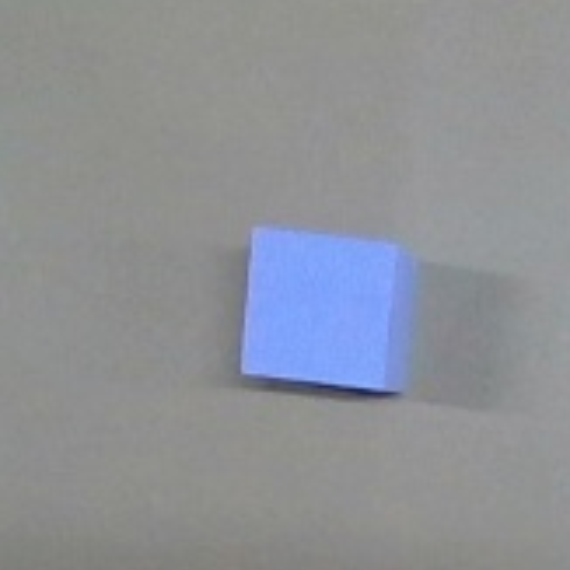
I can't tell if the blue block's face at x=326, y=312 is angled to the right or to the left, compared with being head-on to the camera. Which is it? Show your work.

Normal (right, down, forward): (-0.23, -0.06, -0.97)
Result: left

